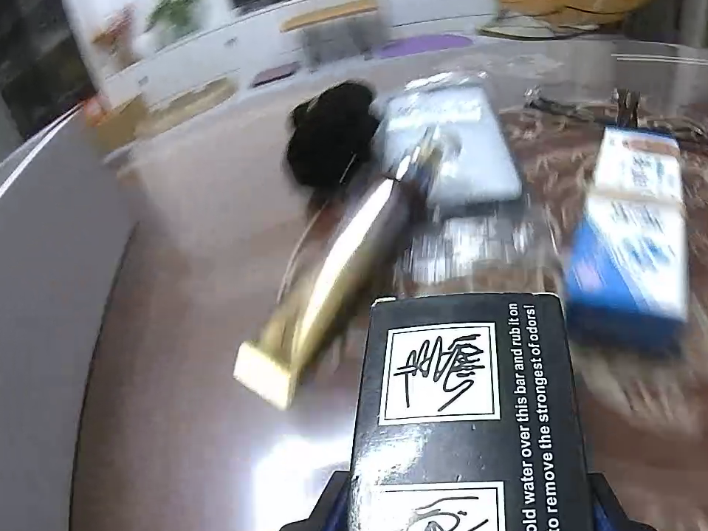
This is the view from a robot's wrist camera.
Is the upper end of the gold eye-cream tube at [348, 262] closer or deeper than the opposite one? Deeper.
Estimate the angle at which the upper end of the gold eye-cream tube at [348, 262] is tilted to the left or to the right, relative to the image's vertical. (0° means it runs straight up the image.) 36 deg to the right.
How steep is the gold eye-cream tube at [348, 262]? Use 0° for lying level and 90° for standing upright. 18 deg.
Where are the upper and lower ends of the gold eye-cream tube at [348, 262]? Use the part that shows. [447, 137] and [259, 395]
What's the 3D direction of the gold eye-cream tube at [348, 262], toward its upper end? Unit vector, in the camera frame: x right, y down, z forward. (0.57, -0.79, 0.20)
